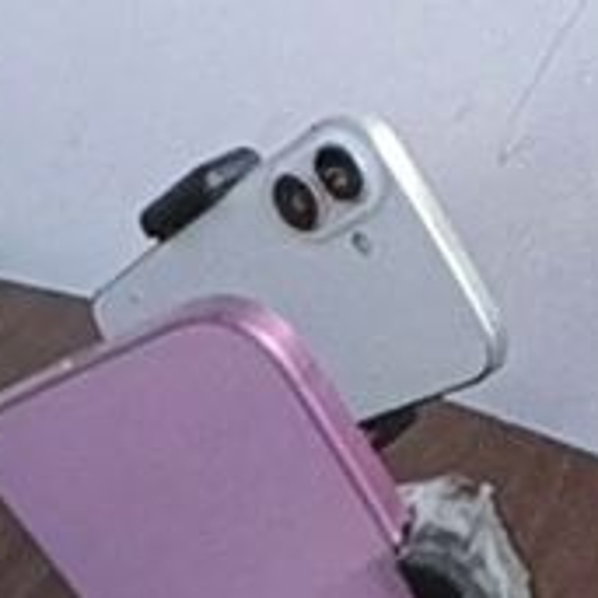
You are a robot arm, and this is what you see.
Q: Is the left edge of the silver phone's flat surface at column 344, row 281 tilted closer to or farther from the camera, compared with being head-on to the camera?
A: Farther.
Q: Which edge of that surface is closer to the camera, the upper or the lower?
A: Upper.
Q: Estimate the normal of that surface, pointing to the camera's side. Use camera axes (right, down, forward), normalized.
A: (-0.62, 0.40, -0.67)
